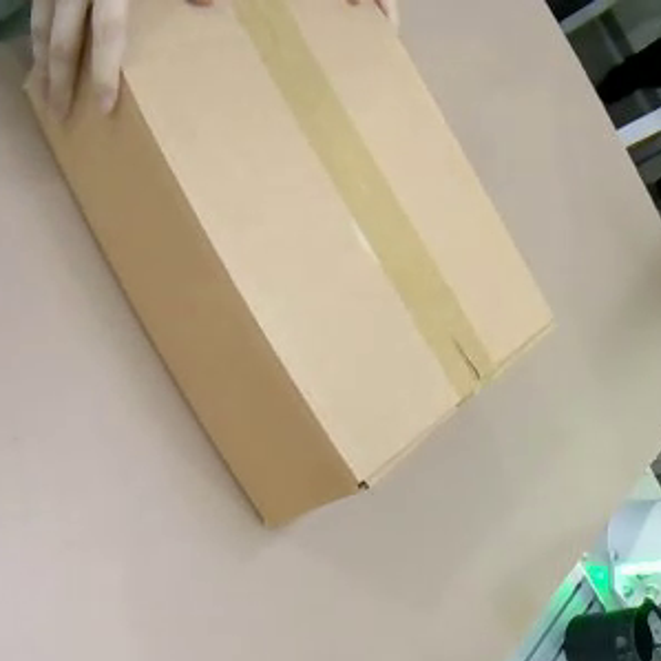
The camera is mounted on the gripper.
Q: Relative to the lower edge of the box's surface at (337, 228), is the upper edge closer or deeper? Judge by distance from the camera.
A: deeper
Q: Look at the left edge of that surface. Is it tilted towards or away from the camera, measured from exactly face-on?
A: towards
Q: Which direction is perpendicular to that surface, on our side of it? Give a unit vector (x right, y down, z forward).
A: (0.57, -0.37, -0.74)
